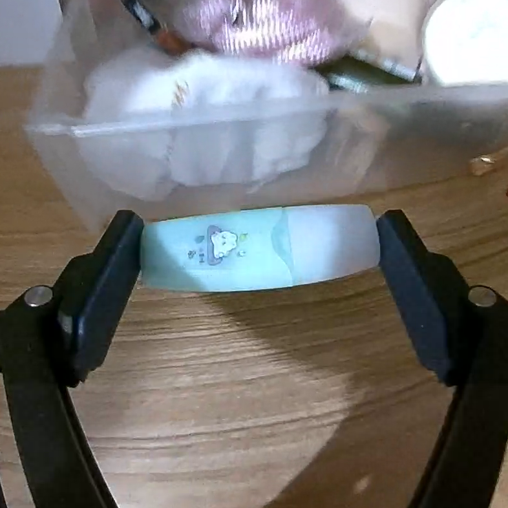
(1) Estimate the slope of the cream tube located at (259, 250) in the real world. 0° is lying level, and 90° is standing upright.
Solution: 4°
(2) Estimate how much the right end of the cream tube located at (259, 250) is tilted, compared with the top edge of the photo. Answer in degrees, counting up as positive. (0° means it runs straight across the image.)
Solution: 5
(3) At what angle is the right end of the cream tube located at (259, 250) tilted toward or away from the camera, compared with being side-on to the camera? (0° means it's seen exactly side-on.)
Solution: 1° away from the camera
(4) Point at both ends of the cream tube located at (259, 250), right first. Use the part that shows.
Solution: (378, 235) and (140, 256)
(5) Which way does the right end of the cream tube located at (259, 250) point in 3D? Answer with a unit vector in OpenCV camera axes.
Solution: [1.00, -0.09, 0.00]
